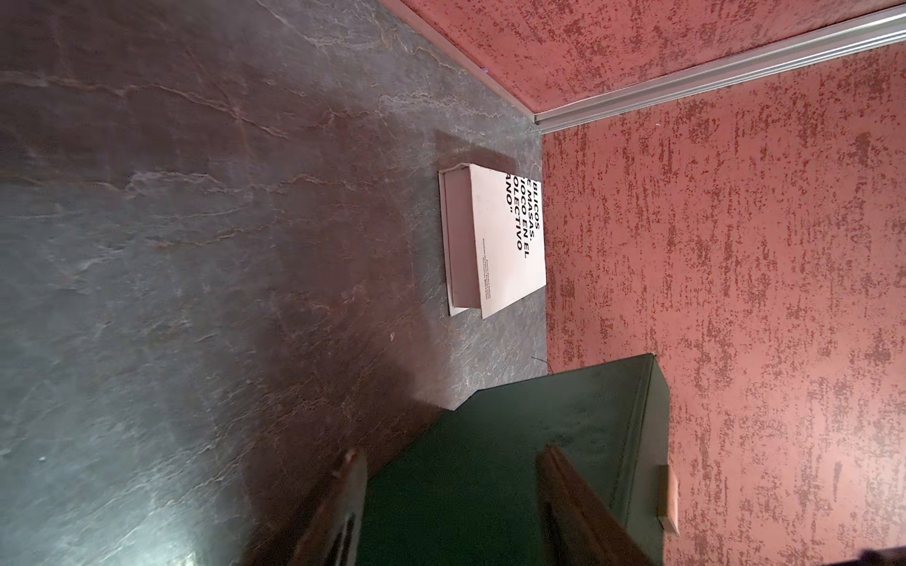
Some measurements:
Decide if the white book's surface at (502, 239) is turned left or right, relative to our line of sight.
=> Right.
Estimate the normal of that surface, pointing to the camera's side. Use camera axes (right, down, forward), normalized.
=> (0.83, -0.01, -0.56)
